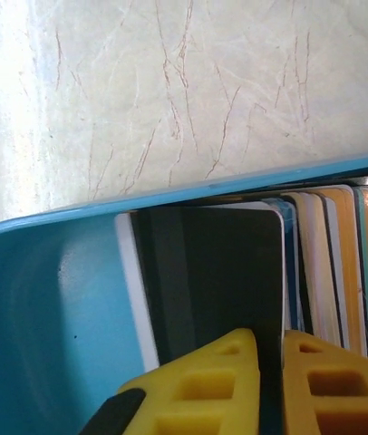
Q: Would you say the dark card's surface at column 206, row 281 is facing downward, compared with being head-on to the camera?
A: Yes
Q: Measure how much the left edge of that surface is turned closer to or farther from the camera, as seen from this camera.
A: 38 deg farther
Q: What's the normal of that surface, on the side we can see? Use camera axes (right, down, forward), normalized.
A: [-0.63, 0.17, -0.76]
